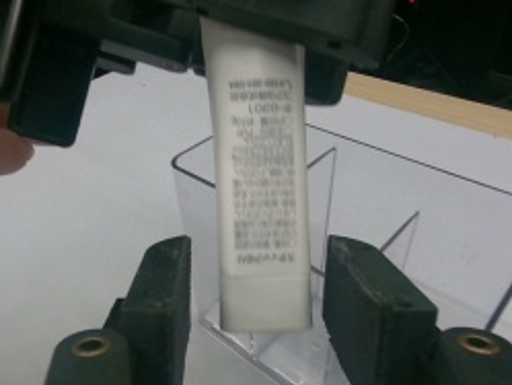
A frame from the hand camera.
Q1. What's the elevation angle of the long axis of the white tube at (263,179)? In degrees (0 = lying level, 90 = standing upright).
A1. 54 degrees

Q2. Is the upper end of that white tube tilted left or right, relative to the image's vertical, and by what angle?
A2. 2 degrees left

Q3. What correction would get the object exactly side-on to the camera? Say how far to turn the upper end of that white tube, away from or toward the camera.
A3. turn it 3 degrees toward the camera

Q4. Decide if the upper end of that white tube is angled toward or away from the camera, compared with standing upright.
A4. away

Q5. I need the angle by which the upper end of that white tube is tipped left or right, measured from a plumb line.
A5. 1 degree left

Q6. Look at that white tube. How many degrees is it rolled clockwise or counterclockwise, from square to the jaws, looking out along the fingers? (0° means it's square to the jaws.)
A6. 3 degrees counterclockwise

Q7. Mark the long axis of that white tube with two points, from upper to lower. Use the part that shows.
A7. (257,13) and (268,329)

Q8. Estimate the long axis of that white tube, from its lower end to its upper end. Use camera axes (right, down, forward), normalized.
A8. x=-0.04, y=-1.00, z=0.01

